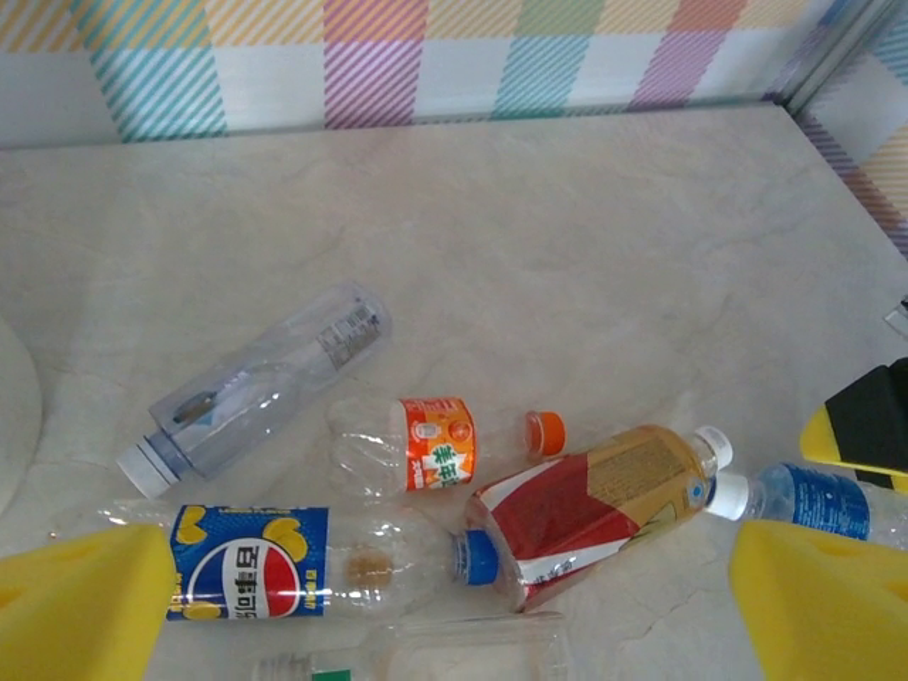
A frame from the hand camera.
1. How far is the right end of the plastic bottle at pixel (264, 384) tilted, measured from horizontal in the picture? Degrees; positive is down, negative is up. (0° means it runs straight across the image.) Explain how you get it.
Ends: right (379, 300); left (131, 480)
Result: -36
